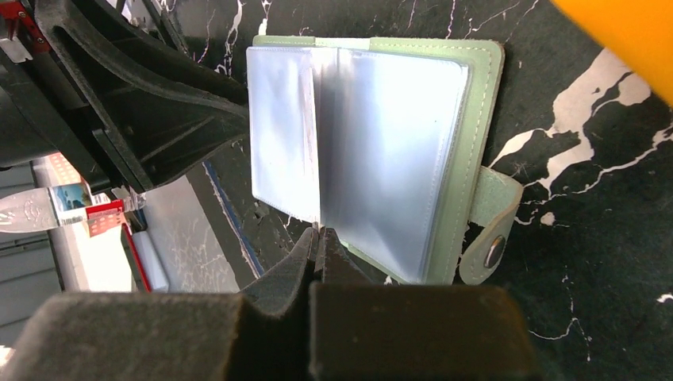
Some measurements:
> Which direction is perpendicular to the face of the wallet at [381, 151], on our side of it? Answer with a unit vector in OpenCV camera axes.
[-0.71, 0.18, -0.68]
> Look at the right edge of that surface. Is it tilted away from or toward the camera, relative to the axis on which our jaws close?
Toward.
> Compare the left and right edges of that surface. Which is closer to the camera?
Right.
